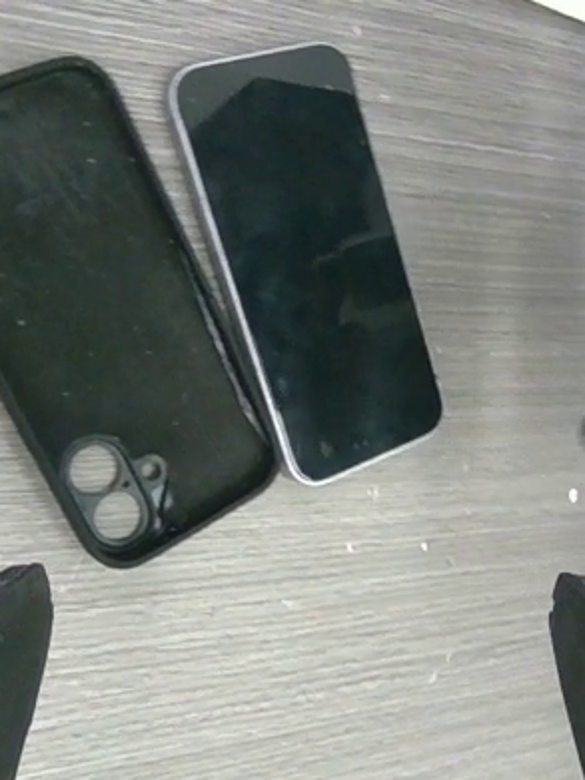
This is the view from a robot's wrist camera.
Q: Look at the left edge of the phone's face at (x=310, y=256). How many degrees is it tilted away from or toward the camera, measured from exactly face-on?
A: 27° toward
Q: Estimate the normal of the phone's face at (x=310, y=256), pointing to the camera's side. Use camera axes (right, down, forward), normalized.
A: [0.43, -0.02, -0.90]
